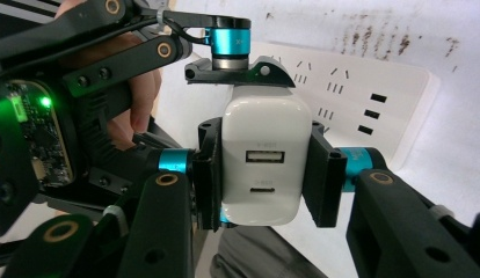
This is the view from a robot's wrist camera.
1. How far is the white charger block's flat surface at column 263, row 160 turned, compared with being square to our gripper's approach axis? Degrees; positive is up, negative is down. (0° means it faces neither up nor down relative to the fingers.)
-2
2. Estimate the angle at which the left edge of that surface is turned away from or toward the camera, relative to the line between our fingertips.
2 degrees away from the camera.
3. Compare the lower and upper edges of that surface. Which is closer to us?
The upper edge.
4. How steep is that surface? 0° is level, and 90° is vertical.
52 degrees.
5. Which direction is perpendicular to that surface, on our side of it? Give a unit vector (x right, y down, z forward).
x=0.00, y=0.33, z=-0.94
